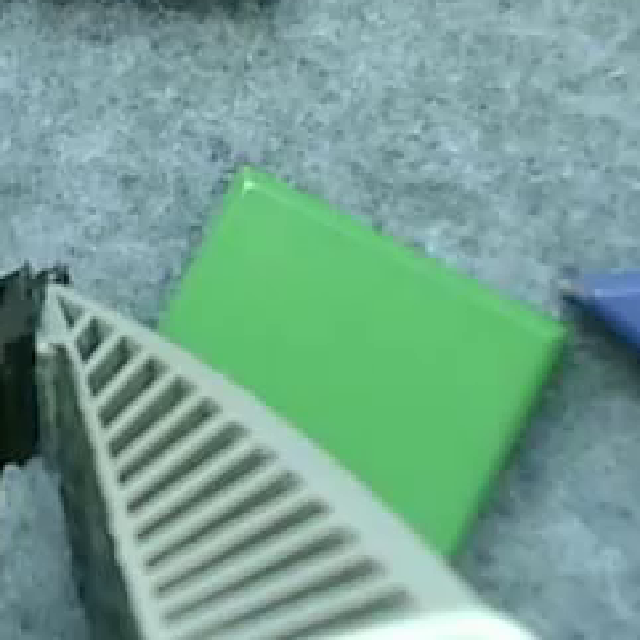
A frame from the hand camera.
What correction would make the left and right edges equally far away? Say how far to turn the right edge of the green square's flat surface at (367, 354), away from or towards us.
Turn it 2 deg towards us
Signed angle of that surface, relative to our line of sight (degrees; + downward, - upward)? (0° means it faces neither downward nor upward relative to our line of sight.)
7
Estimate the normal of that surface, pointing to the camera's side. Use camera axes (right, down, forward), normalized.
x=0.00, y=0.09, z=-1.00
